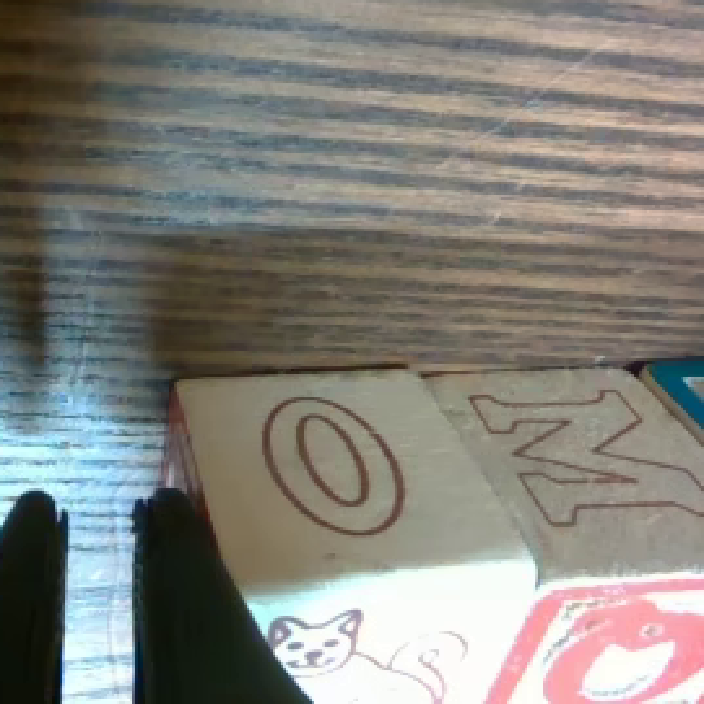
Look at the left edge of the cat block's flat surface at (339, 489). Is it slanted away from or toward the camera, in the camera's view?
Toward.
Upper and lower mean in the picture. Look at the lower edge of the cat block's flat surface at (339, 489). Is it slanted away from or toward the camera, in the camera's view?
Toward.
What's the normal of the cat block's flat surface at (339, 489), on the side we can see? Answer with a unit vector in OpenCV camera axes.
x=0.18, y=-0.77, z=-0.61
